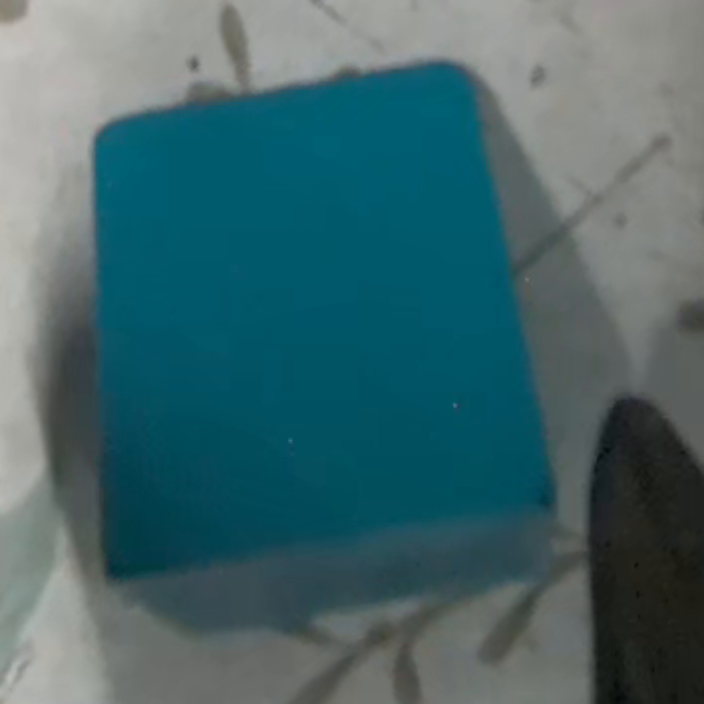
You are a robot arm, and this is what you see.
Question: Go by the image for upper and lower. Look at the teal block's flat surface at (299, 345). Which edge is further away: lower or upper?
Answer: Upper.

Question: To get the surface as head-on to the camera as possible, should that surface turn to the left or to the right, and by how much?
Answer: Turn it 7 deg right.

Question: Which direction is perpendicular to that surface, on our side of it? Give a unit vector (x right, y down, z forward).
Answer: (-0.09, -0.22, -0.97)

